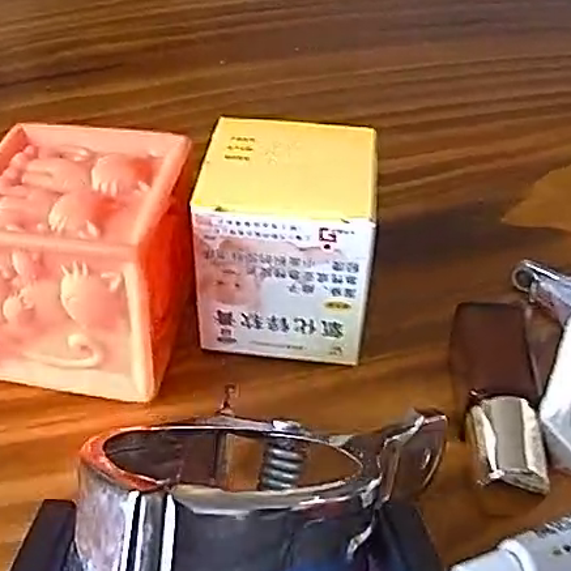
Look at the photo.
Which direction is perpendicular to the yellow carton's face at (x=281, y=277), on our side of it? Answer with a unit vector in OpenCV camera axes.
(-0.12, 0.67, -0.73)
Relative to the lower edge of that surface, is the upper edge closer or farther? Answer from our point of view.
closer
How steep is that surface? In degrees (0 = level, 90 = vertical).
89 degrees
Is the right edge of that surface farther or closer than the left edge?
closer
